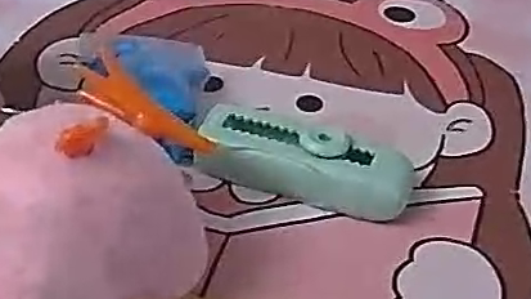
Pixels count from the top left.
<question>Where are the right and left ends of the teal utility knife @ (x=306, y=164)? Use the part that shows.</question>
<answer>(x=416, y=196) and (x=195, y=134)</answer>
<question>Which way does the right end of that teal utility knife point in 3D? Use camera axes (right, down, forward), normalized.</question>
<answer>(0.94, 0.25, -0.23)</answer>
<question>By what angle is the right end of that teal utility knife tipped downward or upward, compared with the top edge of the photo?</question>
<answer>down by 16 degrees</answer>
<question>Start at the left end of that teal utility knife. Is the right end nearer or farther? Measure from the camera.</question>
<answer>nearer</answer>
